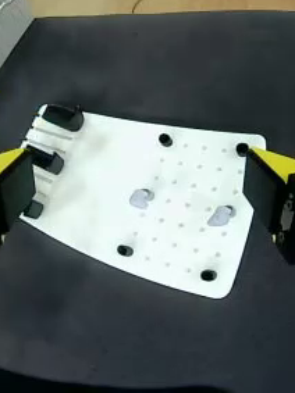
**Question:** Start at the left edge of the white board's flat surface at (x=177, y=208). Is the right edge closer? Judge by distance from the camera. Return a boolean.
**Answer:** true

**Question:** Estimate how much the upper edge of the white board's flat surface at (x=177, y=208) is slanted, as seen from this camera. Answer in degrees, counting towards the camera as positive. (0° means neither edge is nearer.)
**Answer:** -12

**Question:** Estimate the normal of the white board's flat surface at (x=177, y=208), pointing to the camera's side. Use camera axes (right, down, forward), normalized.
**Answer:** [-0.36, -0.25, -0.90]

